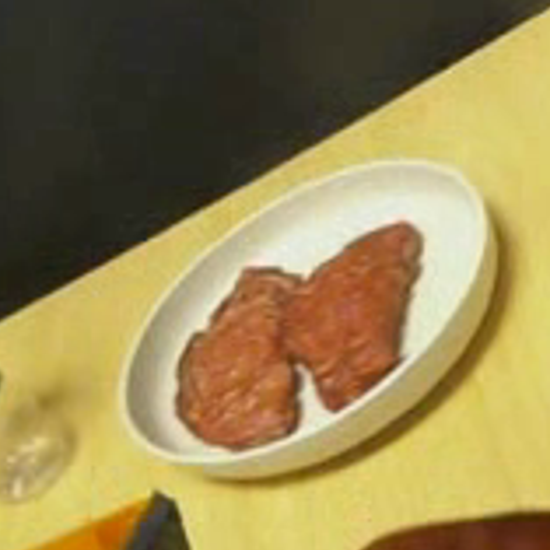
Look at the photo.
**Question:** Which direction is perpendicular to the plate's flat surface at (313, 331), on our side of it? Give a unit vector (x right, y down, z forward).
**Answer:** (-0.58, -0.66, -0.47)

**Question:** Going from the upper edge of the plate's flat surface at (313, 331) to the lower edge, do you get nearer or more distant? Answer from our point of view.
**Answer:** nearer

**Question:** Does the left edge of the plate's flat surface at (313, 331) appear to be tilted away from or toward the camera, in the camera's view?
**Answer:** away from the camera

